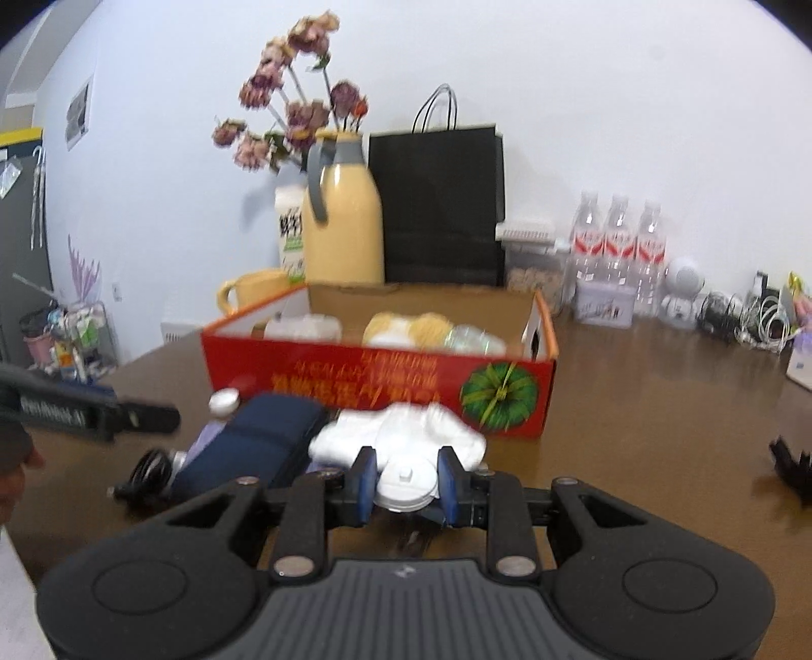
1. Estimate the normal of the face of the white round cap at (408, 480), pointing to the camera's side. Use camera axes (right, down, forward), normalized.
x=0.04, y=-0.90, z=-0.43
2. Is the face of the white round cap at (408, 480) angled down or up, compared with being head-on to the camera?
Up
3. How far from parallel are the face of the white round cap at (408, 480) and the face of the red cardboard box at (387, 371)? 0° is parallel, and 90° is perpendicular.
87°
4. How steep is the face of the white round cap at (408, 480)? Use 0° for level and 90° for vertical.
8°
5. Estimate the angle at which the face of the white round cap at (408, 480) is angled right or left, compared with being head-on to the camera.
4° right
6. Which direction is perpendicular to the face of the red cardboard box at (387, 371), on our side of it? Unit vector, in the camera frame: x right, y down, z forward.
x=-0.26, y=0.35, z=-0.90
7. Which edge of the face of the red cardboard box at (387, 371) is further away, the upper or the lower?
Lower
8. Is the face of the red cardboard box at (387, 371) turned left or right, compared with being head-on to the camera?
Left
